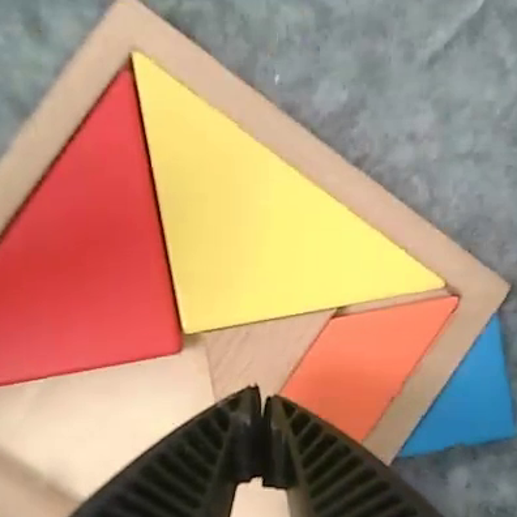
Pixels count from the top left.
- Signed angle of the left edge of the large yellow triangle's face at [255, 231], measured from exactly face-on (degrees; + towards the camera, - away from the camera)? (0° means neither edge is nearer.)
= 3
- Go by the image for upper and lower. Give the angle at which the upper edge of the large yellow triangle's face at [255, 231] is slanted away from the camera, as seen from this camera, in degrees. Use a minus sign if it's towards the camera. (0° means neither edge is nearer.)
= 5
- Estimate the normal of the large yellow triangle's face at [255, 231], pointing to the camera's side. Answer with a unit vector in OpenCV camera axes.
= (0.05, -0.04, -1.00)
